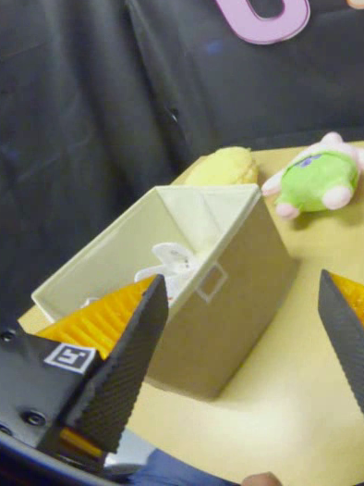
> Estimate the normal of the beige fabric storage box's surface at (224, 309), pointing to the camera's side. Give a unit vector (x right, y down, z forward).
(0.69, 0.13, -0.71)
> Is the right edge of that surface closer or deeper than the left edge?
Deeper.
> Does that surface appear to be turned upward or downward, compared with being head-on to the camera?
Downward.
